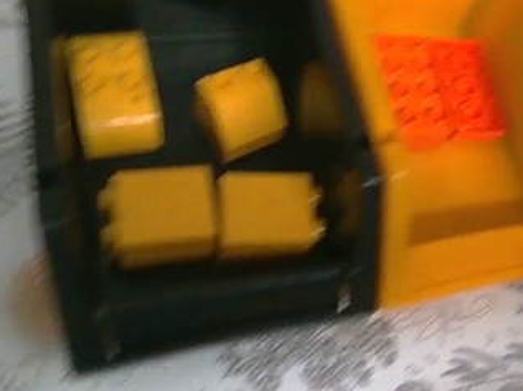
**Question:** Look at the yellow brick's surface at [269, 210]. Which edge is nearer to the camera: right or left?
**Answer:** left

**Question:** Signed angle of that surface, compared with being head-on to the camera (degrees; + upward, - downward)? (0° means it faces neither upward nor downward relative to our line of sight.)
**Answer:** 22

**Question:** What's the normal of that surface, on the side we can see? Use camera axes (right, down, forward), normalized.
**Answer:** (0.12, -0.39, -0.91)

